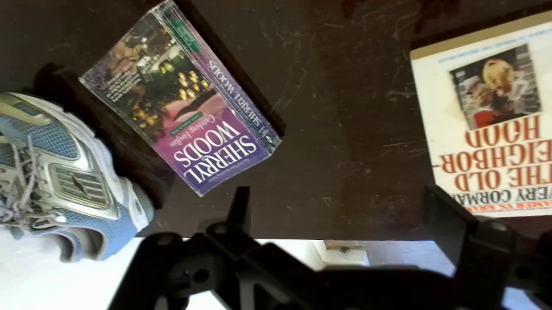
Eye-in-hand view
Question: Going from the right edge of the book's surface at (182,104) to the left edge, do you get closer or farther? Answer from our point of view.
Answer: farther

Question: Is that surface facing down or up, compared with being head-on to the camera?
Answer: down

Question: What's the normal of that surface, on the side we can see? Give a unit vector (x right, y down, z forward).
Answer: x=-0.08, y=0.55, z=-0.83

